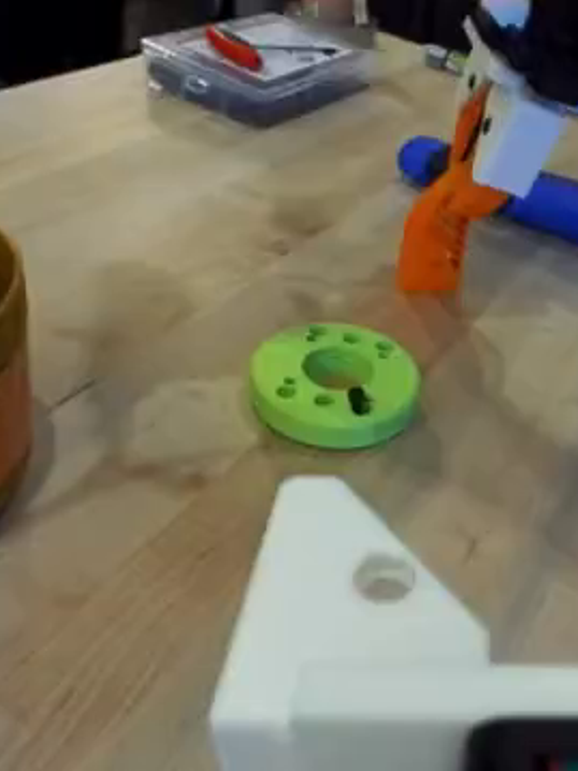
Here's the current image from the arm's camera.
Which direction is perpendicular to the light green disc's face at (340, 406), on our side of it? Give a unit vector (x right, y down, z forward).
(0.04, -0.76, -0.65)

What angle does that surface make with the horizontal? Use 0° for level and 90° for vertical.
2°

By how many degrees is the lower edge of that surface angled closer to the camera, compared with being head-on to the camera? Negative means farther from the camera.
48

